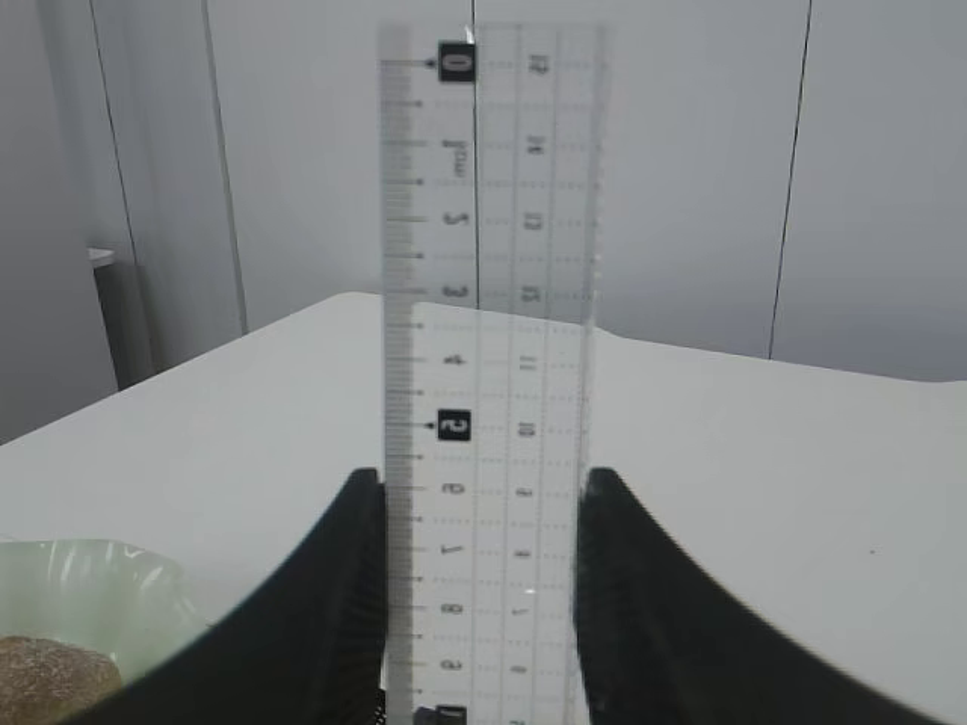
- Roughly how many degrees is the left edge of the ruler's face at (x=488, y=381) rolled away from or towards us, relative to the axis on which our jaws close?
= Towards by 3 degrees.
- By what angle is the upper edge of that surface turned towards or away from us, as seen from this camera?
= Towards by 16 degrees.
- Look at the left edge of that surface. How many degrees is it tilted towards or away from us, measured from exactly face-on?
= Towards by 5 degrees.
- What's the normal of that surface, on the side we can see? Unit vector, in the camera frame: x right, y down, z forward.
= x=0.08, y=0.25, z=-0.97
